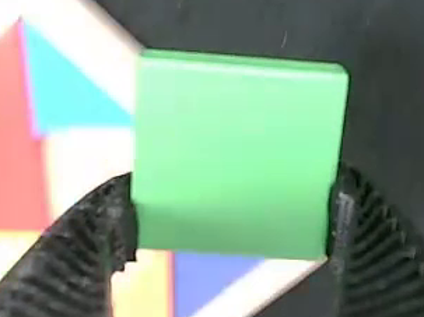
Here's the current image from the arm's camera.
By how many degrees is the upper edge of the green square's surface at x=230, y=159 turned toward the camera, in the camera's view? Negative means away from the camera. 19
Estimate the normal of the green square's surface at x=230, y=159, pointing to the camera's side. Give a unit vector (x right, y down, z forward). x=-0.05, y=0.33, z=-0.94
